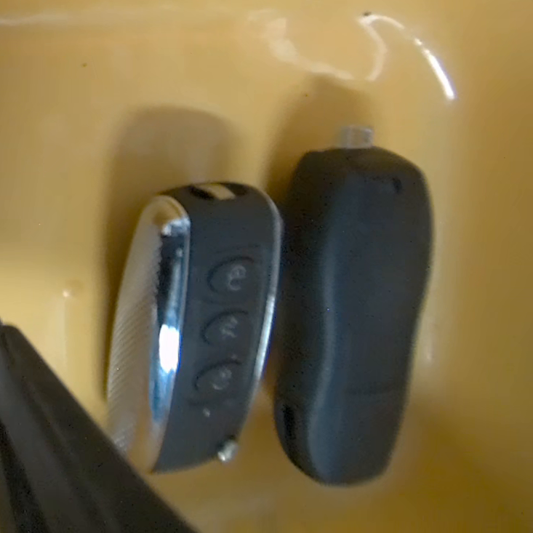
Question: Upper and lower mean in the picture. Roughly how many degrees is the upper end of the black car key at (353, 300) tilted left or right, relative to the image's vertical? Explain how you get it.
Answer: Ends: upper (369, 129); lower (335, 489)
Result: right by 6°

